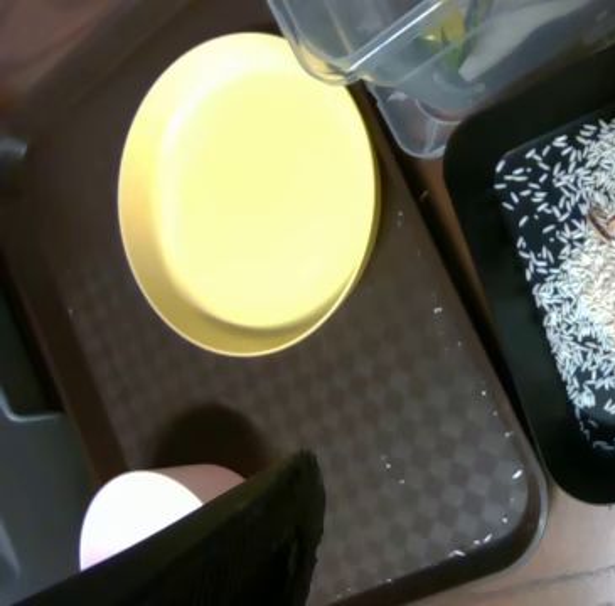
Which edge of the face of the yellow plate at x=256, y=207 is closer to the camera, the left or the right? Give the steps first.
Normal (right, down, forward): [-0.63, 0.05, -0.78]
Result: Right
